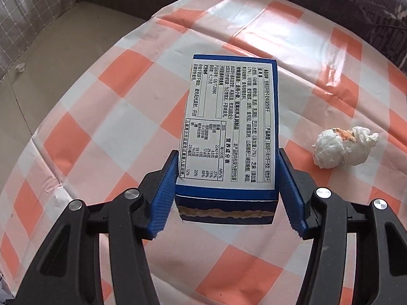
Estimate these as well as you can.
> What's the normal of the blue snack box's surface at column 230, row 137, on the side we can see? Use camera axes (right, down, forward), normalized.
(-0.13, -0.16, -0.98)
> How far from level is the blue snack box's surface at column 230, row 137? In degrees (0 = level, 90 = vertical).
7 deg
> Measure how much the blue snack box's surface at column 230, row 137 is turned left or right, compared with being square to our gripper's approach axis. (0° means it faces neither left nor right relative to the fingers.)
Left by 2 deg
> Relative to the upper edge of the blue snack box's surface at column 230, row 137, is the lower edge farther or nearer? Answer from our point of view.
Nearer
